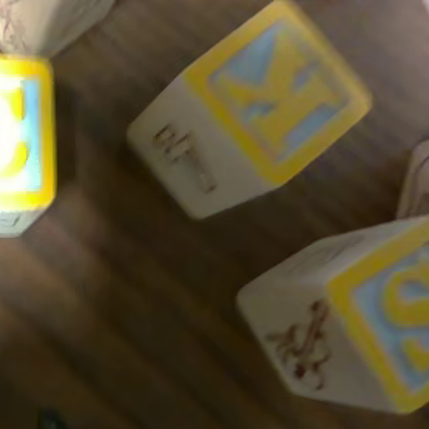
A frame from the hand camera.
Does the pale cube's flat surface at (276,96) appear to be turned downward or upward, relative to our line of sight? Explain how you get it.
Normal (right, down, forward): x=0.49, y=-0.19, z=-0.85
Result: up
